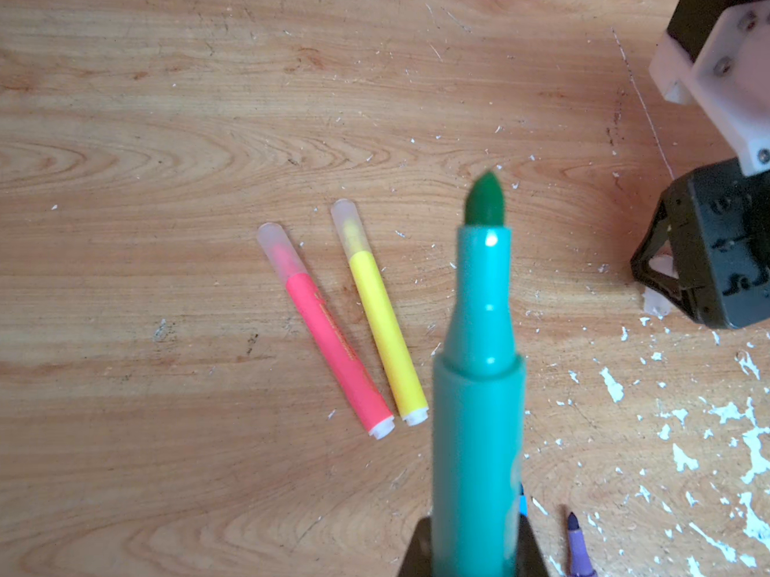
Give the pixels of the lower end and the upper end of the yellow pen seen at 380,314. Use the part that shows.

418,423 and 340,199

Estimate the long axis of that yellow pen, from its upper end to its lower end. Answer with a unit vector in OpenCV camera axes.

[0.32, 0.86, -0.39]

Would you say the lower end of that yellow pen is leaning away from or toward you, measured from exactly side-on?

toward

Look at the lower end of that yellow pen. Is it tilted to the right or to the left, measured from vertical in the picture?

right

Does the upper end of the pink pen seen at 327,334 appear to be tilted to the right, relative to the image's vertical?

no

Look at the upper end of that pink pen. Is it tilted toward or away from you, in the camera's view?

away

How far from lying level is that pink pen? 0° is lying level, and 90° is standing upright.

1 degree

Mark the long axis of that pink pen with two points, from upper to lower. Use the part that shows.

265,224 and 385,435

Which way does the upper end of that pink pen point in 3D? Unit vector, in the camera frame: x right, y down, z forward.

[-0.51, -0.78, 0.38]

